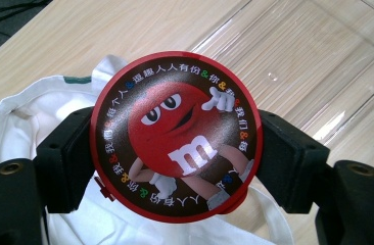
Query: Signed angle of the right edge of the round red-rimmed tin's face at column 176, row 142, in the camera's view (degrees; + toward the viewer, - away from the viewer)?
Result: -3
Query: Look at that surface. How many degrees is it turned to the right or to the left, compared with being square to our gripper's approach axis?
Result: left by 2 deg
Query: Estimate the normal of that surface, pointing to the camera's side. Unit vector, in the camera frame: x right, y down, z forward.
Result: x=0.10, y=-0.04, z=-0.99
